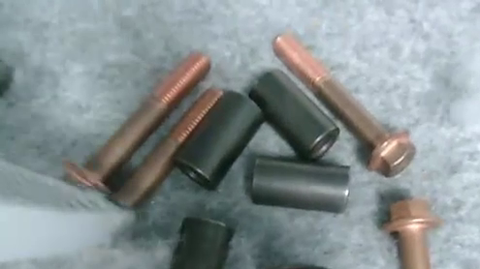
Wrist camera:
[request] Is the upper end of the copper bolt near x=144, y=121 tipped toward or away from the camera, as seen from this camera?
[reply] Away
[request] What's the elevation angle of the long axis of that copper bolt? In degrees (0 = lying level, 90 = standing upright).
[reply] 0 degrees
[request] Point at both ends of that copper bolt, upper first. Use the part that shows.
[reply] x=205, y=54 and x=80, y=189
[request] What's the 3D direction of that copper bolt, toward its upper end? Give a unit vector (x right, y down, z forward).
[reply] [0.61, -0.72, 0.32]
